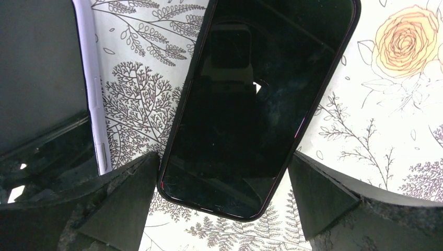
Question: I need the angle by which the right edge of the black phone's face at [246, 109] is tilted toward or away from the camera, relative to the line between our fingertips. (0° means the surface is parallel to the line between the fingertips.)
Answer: Away by 2°

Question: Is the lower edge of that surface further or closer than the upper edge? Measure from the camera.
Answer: Further

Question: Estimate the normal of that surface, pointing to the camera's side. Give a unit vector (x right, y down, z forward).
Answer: [0.01, 0.29, -0.96]

